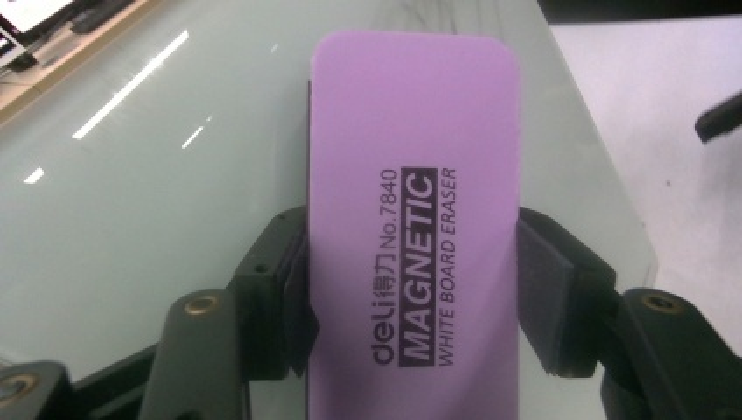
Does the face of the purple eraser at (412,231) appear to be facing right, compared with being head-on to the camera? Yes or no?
yes
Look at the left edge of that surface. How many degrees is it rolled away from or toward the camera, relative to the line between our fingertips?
toward by 4 deg
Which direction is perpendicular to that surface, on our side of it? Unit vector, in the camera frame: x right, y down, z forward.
x=0.07, y=-0.04, z=-1.00
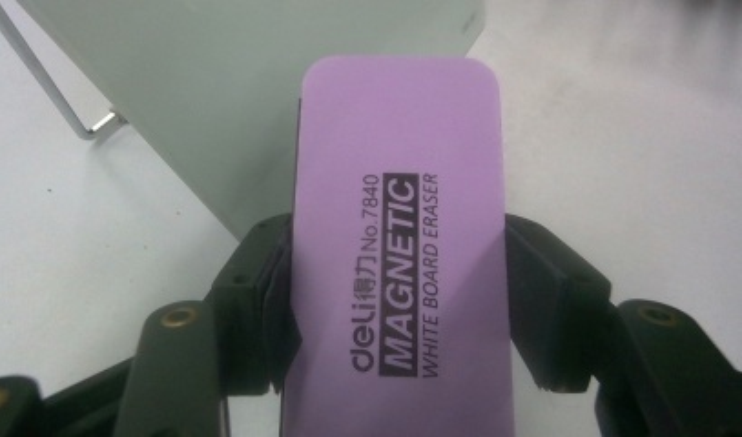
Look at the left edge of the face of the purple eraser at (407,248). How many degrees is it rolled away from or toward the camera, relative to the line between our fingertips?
toward by 1 deg
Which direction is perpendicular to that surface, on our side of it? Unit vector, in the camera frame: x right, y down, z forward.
x=0.06, y=-0.16, z=-0.99
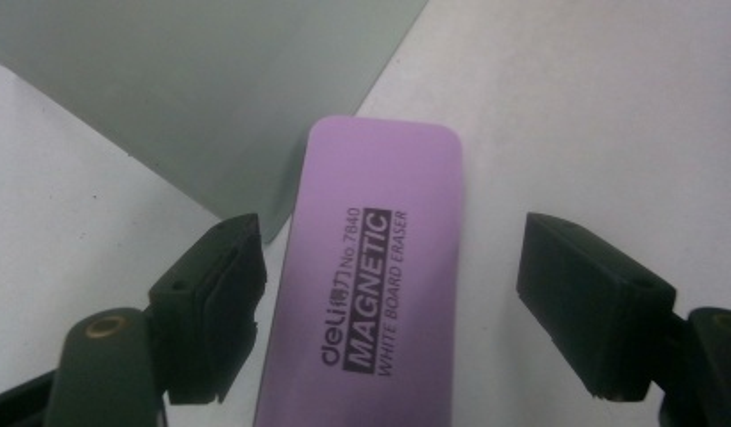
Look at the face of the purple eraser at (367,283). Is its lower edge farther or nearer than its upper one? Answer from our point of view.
nearer
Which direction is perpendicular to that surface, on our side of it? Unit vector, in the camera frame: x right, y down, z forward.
x=0.01, y=-0.32, z=-0.95
